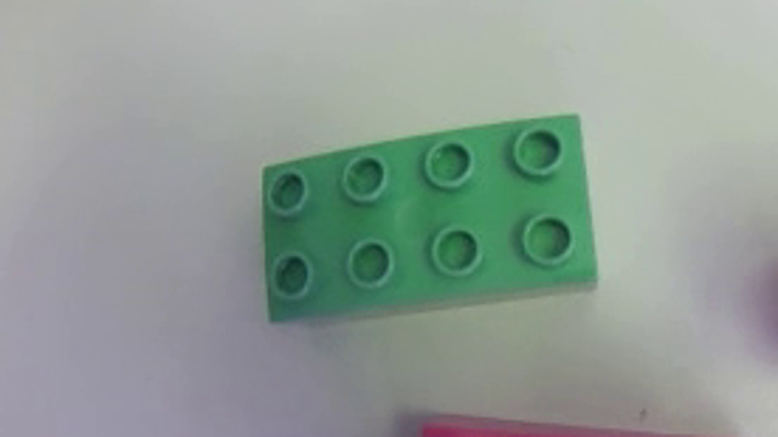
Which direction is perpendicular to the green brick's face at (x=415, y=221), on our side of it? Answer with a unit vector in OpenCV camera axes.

x=-0.31, y=-0.22, z=-0.93

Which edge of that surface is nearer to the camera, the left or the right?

right

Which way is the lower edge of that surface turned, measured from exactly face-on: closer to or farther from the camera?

closer

